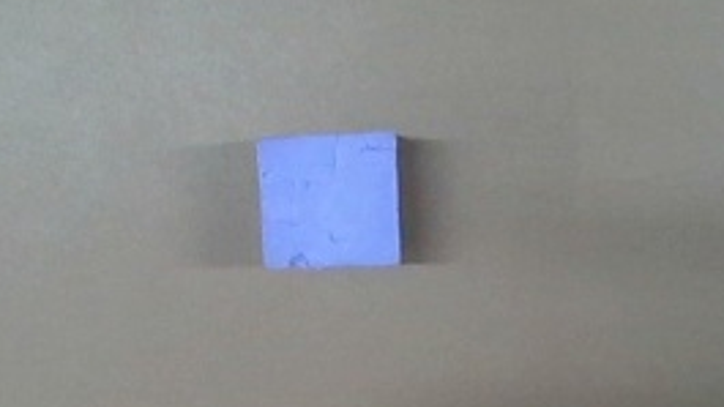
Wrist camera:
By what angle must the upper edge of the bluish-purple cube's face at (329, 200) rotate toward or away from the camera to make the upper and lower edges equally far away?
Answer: Turn it away from the camera by 5°.
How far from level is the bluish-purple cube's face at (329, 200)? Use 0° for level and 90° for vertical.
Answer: 1°.
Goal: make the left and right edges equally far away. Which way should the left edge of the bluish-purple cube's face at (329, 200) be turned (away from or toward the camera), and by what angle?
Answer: Turn it toward the camera by 4°.
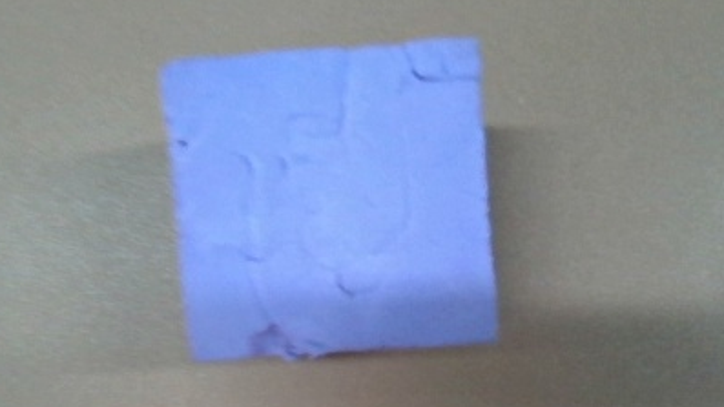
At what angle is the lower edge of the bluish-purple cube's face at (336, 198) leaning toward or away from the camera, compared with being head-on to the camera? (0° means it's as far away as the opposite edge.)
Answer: Toward by 8°.
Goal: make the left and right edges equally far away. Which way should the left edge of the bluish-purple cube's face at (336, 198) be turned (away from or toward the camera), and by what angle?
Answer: Turn it toward the camera by 3°.
